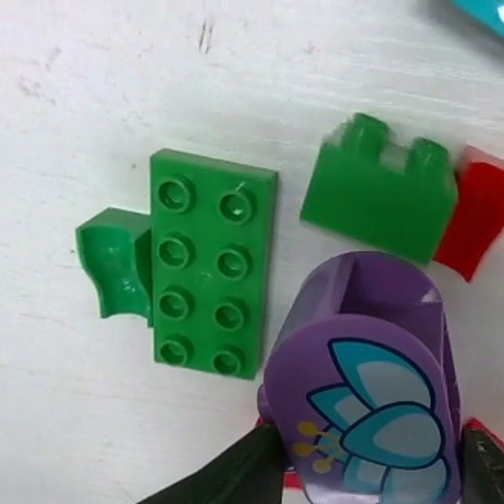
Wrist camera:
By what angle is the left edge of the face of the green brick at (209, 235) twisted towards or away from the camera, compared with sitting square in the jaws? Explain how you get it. Normal (right, down, forward): x=-0.24, y=0.37, z=-0.90
Line between the fingertips: x=0.97, y=-0.02, z=-0.23
Result: Away from the camera by 2°.
